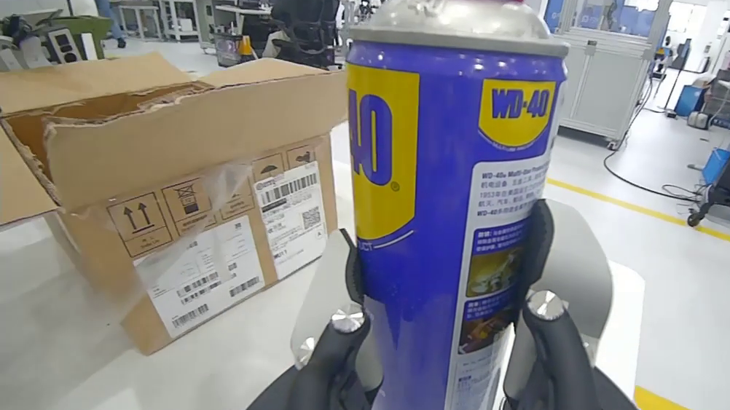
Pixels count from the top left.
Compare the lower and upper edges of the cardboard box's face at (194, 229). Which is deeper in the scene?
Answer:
the lower edge
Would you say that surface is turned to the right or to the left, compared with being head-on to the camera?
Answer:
to the right
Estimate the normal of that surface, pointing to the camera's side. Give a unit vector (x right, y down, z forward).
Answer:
[0.69, 0.37, -0.62]
